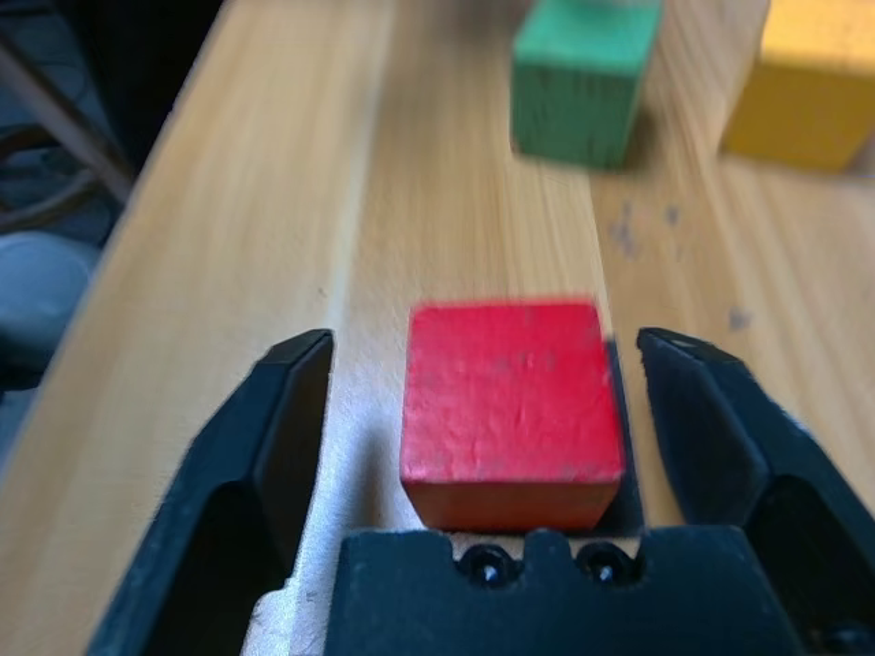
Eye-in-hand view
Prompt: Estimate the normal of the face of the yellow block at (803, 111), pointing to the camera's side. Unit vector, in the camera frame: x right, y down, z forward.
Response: [-0.43, 0.75, -0.49]

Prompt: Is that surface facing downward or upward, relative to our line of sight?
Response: down

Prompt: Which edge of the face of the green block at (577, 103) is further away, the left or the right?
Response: left

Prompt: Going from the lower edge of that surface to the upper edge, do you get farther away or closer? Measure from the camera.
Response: closer

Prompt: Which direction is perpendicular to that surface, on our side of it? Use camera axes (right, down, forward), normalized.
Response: [-0.37, 0.78, -0.51]

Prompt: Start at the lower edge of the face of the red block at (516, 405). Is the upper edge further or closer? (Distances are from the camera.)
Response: further

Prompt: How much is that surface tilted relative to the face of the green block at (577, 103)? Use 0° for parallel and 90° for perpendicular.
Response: 88°

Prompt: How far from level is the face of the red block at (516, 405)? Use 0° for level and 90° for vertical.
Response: 1°

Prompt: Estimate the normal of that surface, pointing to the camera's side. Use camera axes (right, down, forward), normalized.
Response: [-0.09, -0.54, -0.83]

